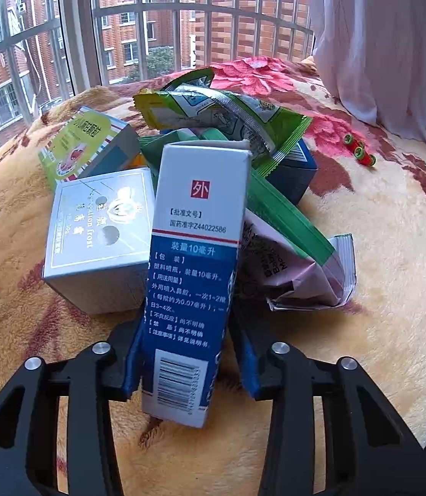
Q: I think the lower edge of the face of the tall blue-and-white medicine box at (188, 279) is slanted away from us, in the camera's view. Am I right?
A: yes
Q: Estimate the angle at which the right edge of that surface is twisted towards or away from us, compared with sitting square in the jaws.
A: towards us by 10°
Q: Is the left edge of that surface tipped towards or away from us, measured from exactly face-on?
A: away from us
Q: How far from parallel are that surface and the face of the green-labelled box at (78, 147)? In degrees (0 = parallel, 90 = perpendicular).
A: 29°
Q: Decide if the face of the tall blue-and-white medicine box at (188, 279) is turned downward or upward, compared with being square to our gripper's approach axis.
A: upward
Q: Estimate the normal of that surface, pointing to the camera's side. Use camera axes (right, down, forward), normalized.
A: x=-0.08, y=0.11, z=-0.99
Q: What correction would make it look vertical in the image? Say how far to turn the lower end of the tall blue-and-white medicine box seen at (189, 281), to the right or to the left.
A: turn it to the right by 7°
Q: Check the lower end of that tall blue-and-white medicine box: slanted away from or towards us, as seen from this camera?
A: away from us
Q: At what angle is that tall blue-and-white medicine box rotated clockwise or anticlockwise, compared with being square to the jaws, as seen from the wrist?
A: clockwise by 6°
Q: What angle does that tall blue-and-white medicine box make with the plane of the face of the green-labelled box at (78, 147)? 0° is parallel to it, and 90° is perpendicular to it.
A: 24°
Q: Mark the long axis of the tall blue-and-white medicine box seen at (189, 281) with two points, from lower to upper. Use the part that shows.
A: (172, 425) and (206, 136)
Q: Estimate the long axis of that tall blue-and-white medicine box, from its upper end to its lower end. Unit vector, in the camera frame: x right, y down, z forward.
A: x=-0.13, y=0.99, z=0.12
